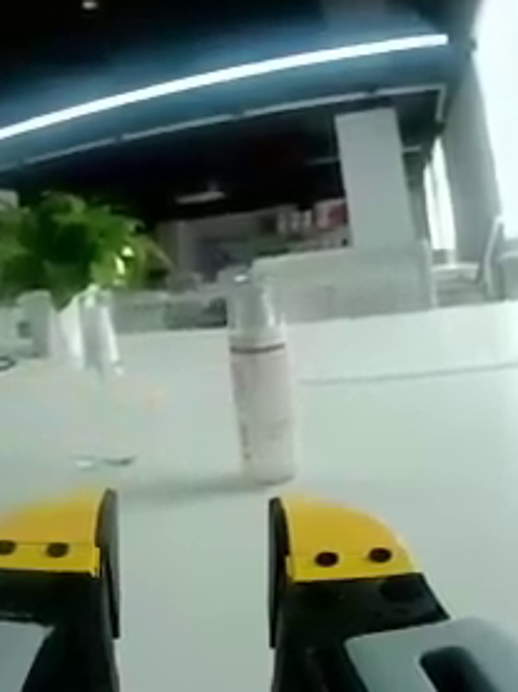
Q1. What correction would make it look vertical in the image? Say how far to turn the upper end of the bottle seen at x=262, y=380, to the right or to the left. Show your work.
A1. Ends: upper x=249, y=277; lower x=274, y=482
Result: Turn it to the right by 7°.

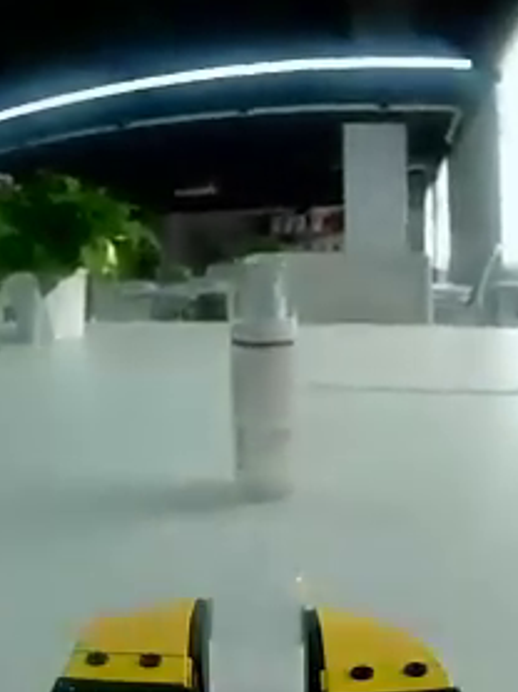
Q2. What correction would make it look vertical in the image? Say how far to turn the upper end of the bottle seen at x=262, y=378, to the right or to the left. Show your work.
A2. Ends: upper x=261, y=257; lower x=263, y=499
Result: 0°.

